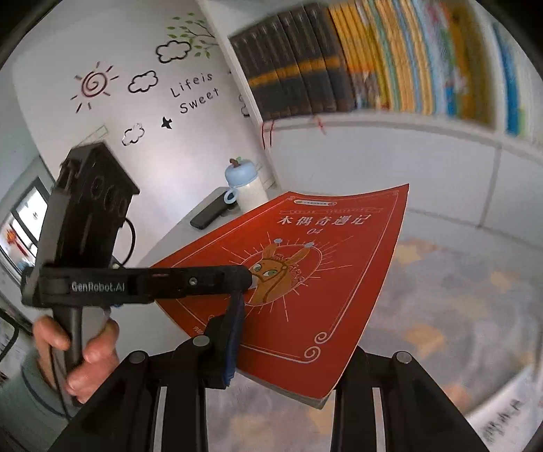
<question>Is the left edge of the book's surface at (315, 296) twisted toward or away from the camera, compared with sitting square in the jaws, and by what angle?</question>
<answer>Away from the camera by 20 deg</answer>
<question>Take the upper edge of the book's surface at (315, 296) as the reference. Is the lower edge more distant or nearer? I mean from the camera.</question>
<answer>Nearer</answer>
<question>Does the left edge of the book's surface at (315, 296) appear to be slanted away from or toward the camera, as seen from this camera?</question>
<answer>Away from the camera</answer>
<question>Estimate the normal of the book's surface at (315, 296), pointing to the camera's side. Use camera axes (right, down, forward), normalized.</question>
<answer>x=-0.32, y=-0.85, z=-0.41</answer>
